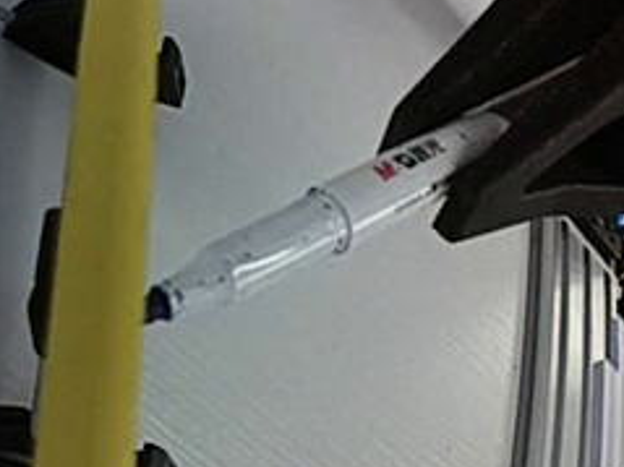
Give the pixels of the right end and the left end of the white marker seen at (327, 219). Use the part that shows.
(505, 119) and (147, 314)
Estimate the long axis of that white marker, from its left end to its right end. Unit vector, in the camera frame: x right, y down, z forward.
x=0.72, y=-0.39, z=0.57
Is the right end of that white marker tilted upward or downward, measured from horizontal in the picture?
up
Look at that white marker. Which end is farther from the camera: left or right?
right
